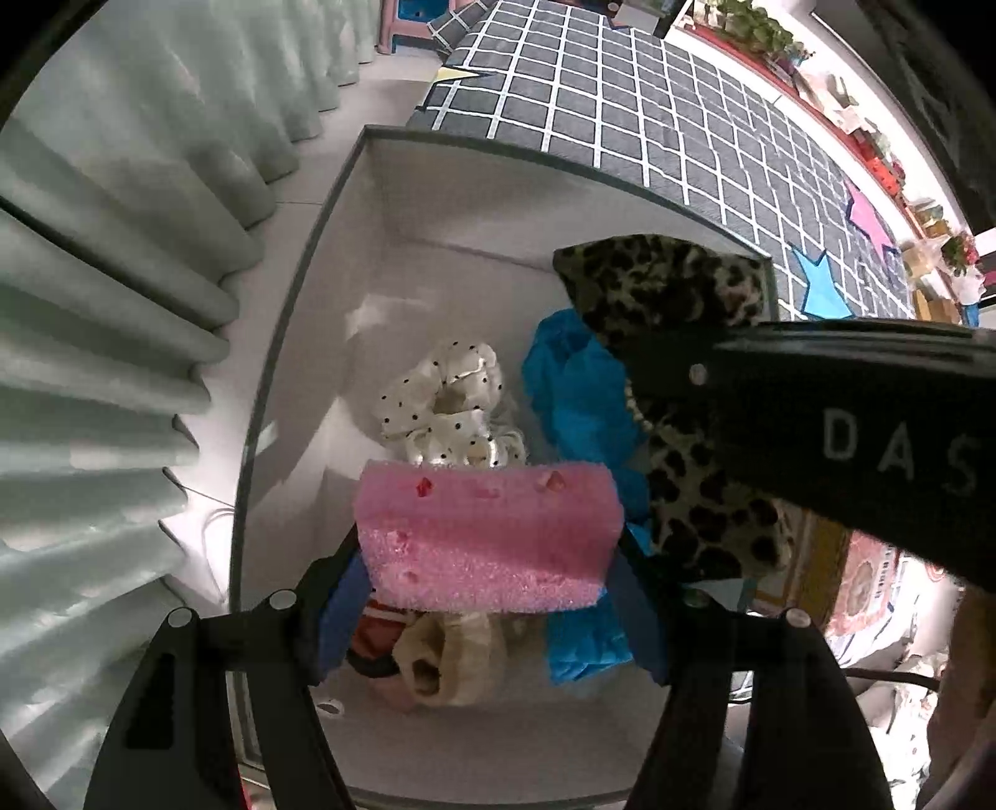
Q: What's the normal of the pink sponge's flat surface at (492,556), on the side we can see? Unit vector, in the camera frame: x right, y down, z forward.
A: (0.03, 0.33, -0.94)
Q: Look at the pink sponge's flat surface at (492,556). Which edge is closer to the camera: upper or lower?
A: upper
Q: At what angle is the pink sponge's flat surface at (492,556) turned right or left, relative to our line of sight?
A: 1 deg right
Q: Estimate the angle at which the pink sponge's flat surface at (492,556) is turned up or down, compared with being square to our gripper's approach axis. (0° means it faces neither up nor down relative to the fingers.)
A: 7 deg down
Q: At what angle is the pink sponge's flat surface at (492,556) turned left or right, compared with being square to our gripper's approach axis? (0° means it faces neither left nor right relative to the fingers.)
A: 0 deg
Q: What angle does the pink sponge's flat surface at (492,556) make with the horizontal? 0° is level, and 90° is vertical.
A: 27 deg
